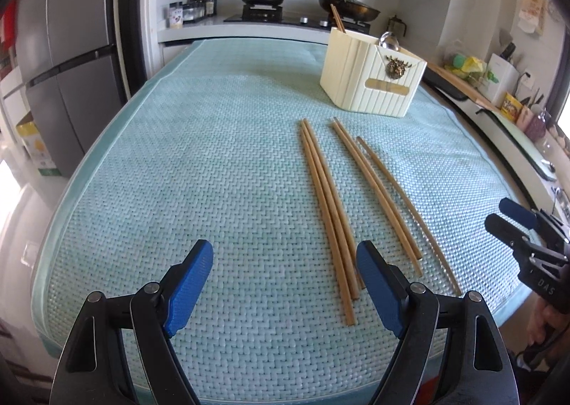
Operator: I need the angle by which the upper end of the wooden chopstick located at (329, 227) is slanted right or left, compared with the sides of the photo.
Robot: 15 degrees left.
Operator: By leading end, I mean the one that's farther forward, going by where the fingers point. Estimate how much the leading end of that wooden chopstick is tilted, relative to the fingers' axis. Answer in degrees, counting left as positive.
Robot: 7
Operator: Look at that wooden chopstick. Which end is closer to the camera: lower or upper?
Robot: The lower end.
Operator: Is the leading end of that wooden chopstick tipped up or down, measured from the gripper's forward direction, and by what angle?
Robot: 33 degrees up.
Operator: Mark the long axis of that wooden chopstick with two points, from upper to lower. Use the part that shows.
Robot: (301, 130) and (352, 325)
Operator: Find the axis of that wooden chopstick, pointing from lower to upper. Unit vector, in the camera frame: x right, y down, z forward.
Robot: (-0.11, -0.79, 0.60)
